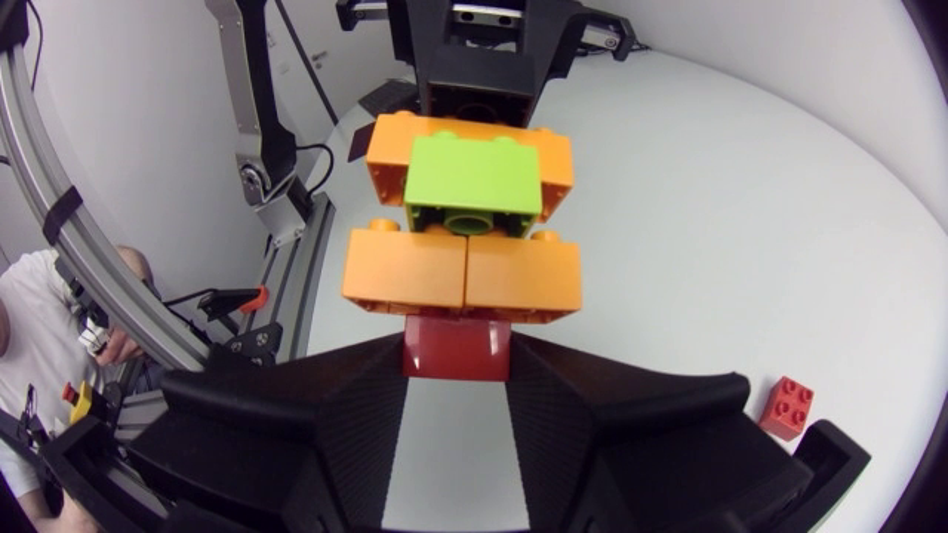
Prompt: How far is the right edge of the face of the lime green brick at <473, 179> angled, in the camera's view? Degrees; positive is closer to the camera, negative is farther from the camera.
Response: -5

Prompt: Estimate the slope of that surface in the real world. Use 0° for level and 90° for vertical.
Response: 38 degrees

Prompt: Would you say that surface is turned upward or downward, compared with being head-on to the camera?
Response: Up

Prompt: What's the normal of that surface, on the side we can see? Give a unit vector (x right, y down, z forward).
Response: [0.08, -0.24, -0.97]

